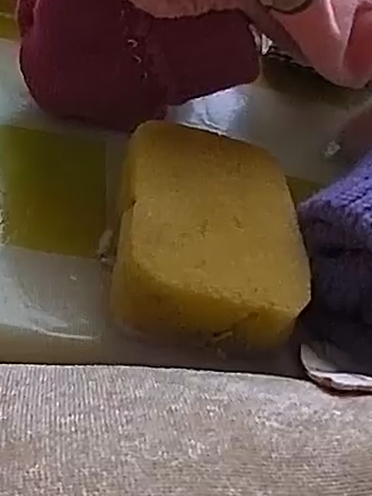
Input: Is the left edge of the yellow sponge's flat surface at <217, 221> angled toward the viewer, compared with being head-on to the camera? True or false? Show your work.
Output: Normal (right, down, forward): [0.32, -0.64, -0.70]
Result: true
